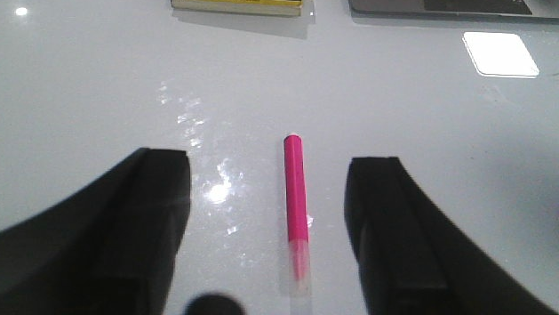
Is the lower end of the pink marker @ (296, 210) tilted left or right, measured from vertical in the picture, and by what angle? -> right by 4°
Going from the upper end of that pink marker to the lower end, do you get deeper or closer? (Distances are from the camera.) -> closer
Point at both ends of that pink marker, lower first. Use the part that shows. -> (301, 295) and (291, 134)
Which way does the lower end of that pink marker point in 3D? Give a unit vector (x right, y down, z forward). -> x=0.03, y=0.87, z=-0.50
